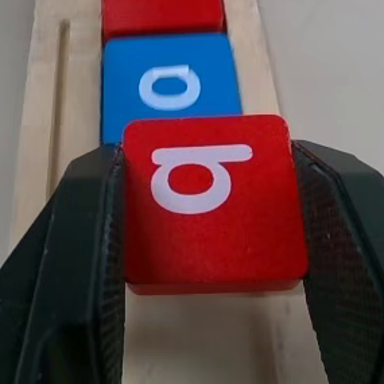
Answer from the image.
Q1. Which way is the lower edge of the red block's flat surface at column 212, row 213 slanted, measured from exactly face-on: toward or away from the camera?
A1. Toward

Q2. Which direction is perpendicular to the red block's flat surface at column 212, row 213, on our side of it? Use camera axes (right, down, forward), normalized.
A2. [-0.02, -0.42, -0.91]

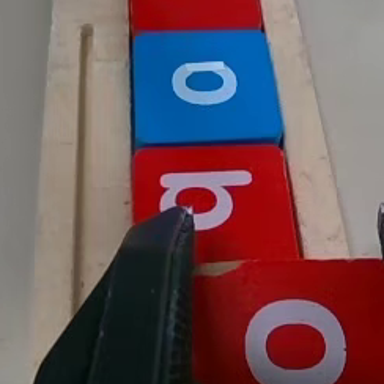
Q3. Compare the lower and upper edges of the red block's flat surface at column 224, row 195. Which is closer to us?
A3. Lower

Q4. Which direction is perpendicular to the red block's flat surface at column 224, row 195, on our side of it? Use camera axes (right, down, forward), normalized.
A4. [0.04, -0.48, -0.88]

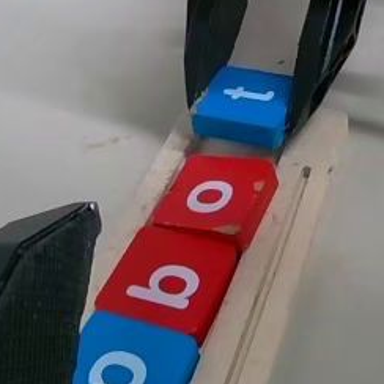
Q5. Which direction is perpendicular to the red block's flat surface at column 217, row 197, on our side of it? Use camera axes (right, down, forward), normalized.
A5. [-0.17, -0.72, -0.67]

